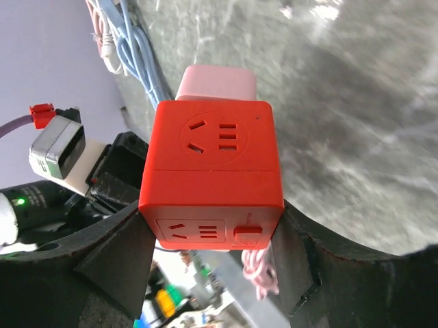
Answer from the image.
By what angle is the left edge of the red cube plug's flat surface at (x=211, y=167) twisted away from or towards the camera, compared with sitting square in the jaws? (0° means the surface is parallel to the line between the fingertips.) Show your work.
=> Normal (right, down, forward): x=-0.02, y=-0.50, z=-0.87
Line between the fingertips: x=1.00, y=0.00, z=-0.03
Result: 1 degree towards the camera
